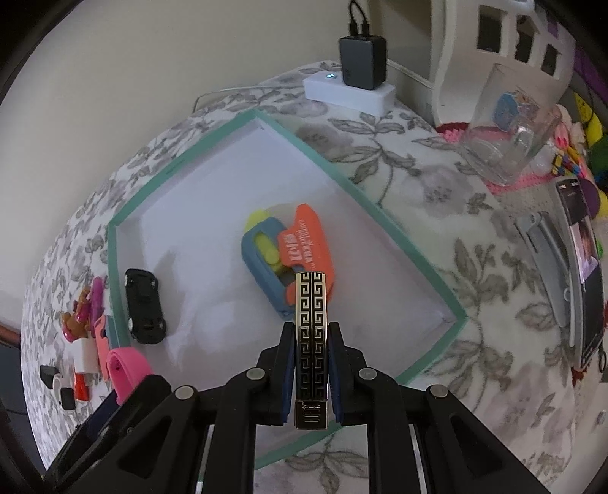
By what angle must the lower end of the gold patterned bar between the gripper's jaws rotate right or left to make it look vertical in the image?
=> 0 deg
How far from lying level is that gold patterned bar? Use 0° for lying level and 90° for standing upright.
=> 2 deg
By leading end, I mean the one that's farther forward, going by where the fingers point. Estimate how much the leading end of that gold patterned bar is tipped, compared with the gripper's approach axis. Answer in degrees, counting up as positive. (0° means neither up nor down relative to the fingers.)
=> 56
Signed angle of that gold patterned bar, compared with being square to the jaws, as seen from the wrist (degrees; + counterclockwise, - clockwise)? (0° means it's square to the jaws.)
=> 0
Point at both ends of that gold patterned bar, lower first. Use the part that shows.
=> (310, 429) and (311, 271)
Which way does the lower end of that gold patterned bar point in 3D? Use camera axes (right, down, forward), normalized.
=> x=-0.01, y=0.91, z=-0.42
